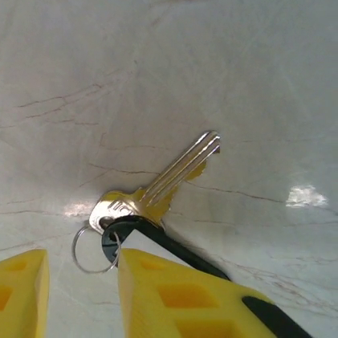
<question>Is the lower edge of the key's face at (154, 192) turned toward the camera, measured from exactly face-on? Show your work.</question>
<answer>Normal (right, down, forward): [-0.06, 0.39, -0.92]
Result: No.</answer>
